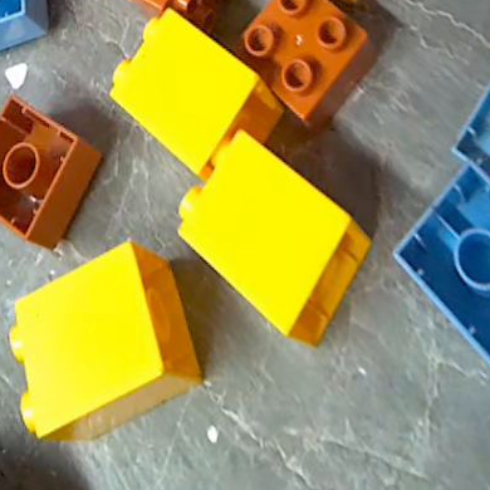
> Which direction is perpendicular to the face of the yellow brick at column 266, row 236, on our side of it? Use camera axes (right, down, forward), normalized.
(-0.28, -0.16, -0.95)
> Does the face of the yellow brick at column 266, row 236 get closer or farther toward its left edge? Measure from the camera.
farther
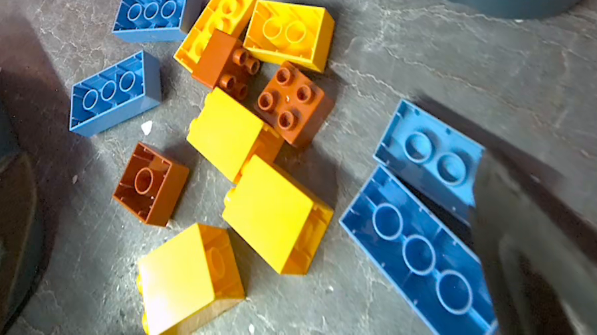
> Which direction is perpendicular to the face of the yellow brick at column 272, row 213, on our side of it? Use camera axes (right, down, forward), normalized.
(-0.36, -0.16, -0.92)
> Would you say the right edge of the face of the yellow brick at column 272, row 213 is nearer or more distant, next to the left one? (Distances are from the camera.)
nearer
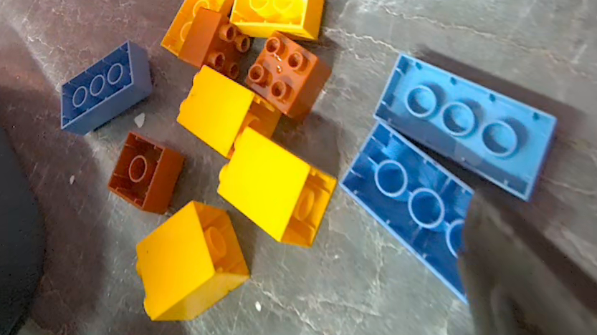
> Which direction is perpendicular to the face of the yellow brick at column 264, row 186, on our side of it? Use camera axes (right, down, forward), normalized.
(-0.43, -0.17, -0.89)
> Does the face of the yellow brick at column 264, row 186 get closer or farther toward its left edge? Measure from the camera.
farther
